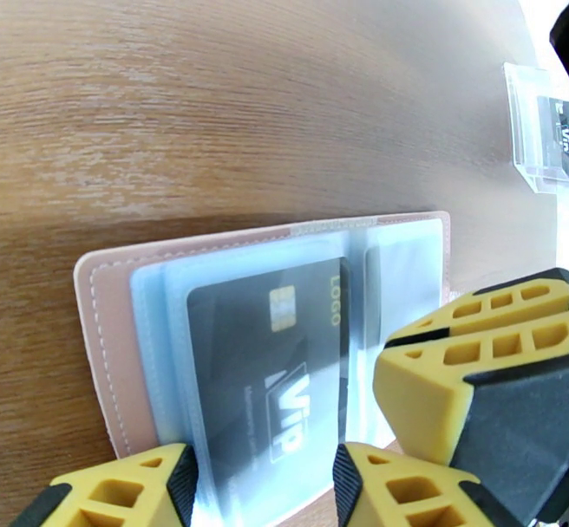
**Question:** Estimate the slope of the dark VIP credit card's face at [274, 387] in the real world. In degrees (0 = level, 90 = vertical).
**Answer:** 4 degrees.

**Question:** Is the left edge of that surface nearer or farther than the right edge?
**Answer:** Nearer.

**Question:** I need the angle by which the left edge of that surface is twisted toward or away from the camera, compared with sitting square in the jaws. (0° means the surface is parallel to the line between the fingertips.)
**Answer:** 37 degrees toward the camera.

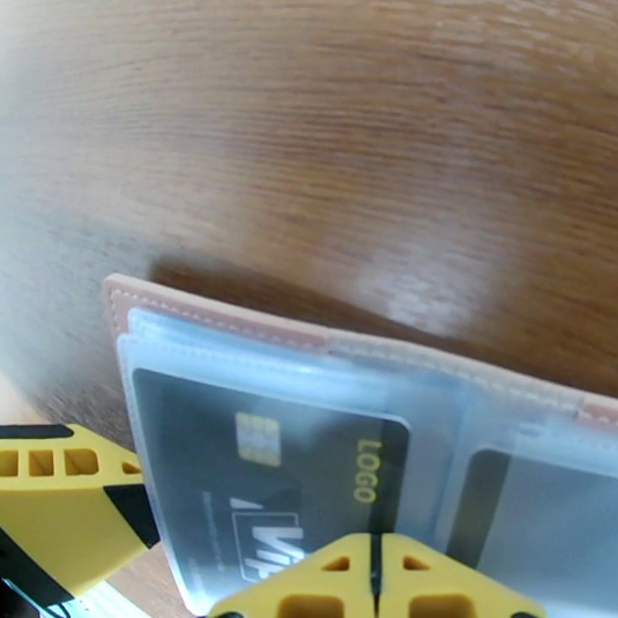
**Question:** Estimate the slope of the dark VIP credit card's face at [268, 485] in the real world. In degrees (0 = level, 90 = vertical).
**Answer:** 10 degrees.

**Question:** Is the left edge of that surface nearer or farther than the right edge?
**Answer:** Farther.

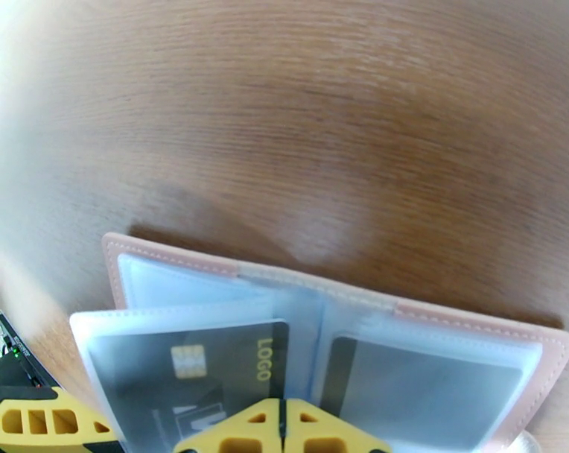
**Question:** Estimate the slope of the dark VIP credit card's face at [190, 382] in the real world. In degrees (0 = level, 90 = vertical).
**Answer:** 47 degrees.

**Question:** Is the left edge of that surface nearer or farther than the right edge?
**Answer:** Nearer.

